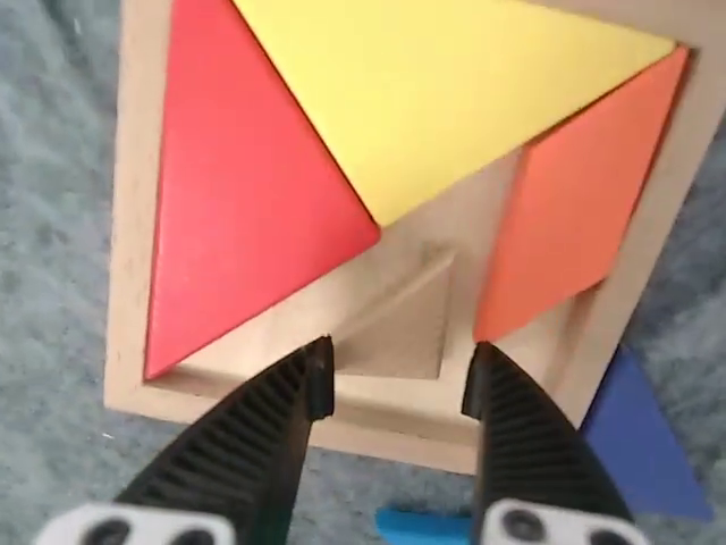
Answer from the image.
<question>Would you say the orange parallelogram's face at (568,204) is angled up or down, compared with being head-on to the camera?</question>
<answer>Down</answer>
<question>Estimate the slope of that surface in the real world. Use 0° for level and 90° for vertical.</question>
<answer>4 degrees</answer>
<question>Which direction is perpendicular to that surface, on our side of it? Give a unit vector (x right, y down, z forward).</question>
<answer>x=0.01, y=0.38, z=-0.93</answer>
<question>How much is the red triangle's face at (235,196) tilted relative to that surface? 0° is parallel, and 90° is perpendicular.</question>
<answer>3 degrees</answer>
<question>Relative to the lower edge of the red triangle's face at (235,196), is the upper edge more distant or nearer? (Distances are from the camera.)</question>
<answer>Nearer</answer>
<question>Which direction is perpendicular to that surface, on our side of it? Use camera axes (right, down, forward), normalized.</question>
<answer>x=-0.04, y=0.37, z=-0.93</answer>
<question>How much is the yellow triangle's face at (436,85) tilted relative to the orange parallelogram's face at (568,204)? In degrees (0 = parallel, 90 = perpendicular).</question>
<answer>1 degree</answer>
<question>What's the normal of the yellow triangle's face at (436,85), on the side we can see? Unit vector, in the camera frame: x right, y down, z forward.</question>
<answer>x=0.00, y=0.39, z=-0.92</answer>
